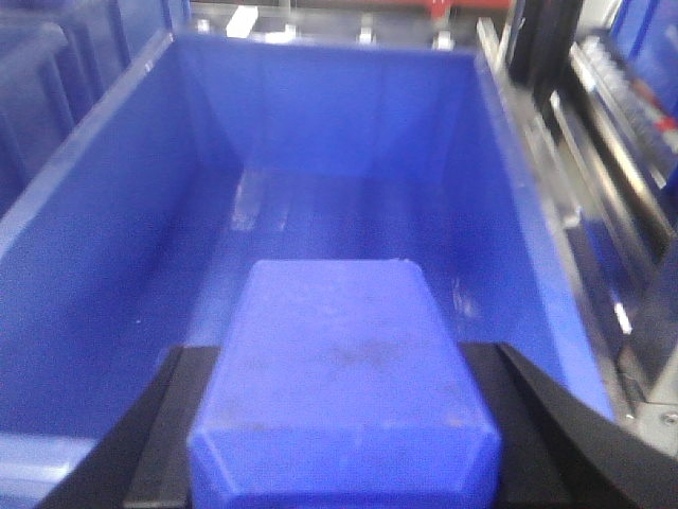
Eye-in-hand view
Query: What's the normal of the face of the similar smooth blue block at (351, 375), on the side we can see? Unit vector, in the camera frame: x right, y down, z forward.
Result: (-0.01, -0.91, -0.41)
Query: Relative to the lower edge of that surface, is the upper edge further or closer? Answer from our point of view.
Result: further
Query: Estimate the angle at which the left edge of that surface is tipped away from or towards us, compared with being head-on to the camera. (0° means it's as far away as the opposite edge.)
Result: 0°
